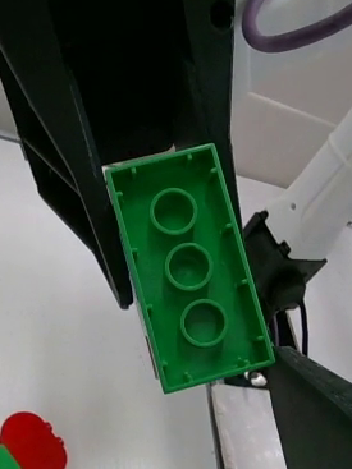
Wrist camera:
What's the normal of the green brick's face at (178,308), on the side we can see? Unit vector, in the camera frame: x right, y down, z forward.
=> x=-0.02, y=-0.26, z=-0.96
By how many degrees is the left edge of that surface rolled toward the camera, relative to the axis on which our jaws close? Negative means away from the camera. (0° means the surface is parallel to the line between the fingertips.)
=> -4
